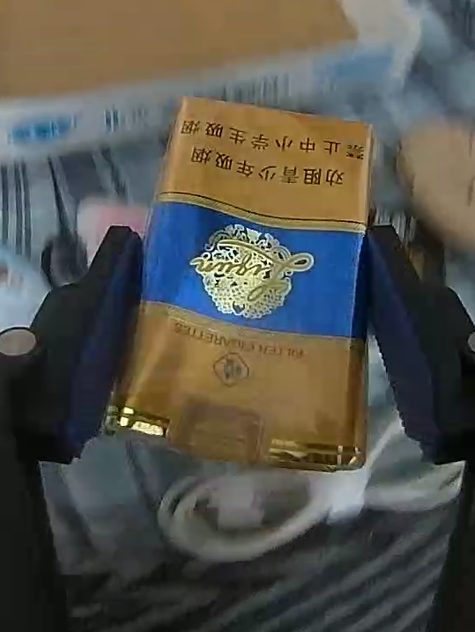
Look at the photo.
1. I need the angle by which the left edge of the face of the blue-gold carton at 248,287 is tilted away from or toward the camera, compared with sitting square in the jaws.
3 degrees toward the camera.
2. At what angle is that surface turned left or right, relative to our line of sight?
4 degrees right.
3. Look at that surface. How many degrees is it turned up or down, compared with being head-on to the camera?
22 degrees up.
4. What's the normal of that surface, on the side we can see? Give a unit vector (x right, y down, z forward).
(0.05, -0.32, -0.95)
